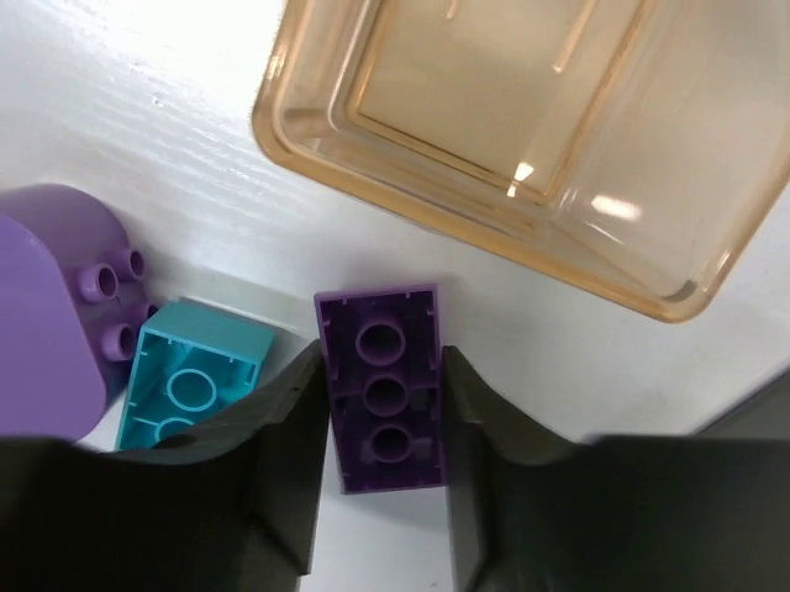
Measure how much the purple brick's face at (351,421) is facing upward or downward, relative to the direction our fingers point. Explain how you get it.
Normal (right, down, forward): (0.03, 0.23, -0.97)
Fingers: (0.02, -0.77, 0.64)
Result: up by 37 degrees

